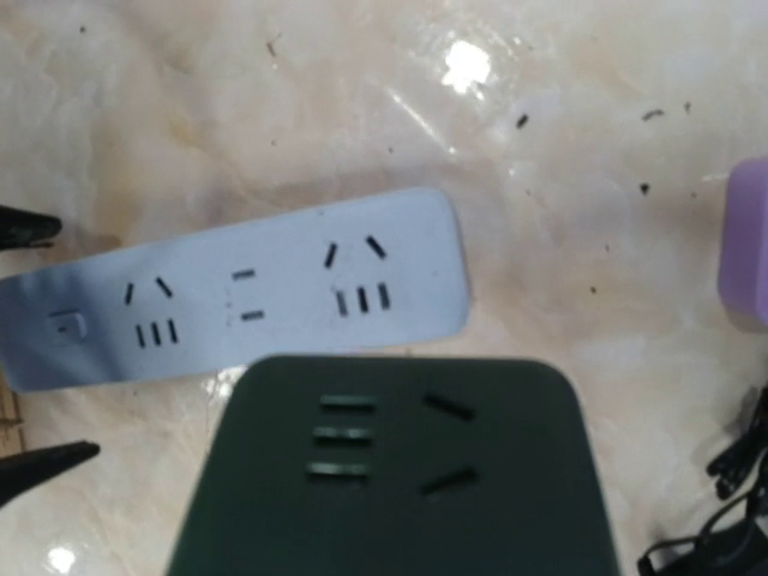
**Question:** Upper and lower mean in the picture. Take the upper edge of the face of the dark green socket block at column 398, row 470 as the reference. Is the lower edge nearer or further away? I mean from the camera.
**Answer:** Nearer.

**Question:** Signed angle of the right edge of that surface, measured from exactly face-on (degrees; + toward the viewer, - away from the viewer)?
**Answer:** 1

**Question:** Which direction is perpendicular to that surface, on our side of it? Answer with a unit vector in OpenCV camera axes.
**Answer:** (-0.03, -0.86, -0.50)

